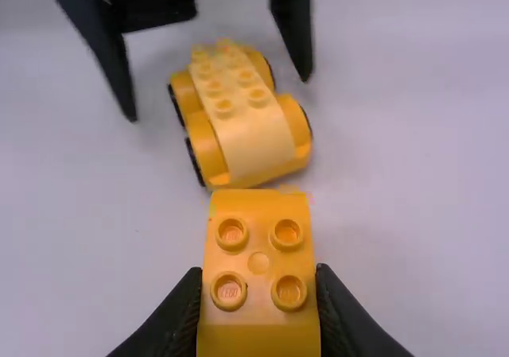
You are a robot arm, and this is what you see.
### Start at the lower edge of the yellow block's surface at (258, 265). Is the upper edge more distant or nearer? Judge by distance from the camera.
More distant.

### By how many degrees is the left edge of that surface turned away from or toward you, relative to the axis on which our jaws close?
0 degrees.

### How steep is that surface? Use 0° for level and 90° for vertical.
6 degrees.

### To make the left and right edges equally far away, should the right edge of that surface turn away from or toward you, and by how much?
0 degrees.

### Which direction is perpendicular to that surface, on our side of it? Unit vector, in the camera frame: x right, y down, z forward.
[-0.01, -0.53, -0.85]

